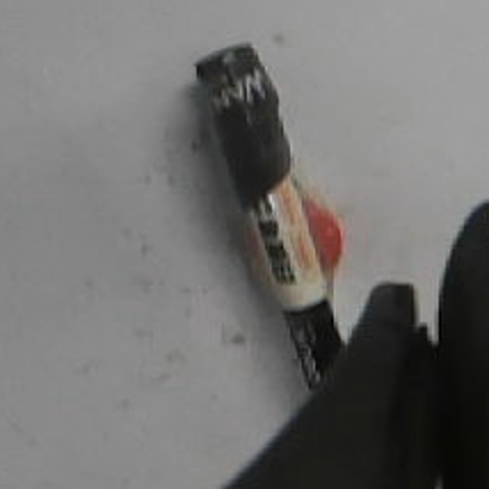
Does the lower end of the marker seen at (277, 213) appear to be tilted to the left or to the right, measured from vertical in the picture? right
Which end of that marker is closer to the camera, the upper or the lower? upper
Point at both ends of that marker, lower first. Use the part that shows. (330, 380) and (224, 49)
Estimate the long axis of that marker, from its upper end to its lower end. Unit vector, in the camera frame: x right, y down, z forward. x=0.31, y=0.92, z=0.25
